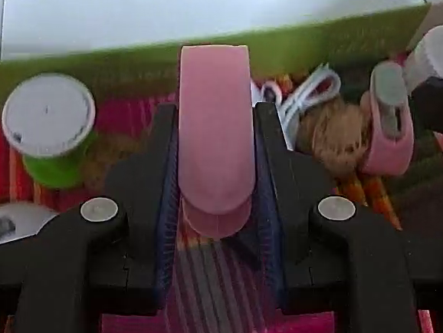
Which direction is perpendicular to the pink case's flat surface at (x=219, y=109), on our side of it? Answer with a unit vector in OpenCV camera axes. [0.01, -0.34, -0.94]
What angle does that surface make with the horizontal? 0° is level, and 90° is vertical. 8 degrees
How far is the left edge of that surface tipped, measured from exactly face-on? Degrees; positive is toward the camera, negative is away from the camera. 1
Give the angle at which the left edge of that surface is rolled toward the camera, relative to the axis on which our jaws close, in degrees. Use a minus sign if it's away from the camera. -1
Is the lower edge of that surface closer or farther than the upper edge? closer
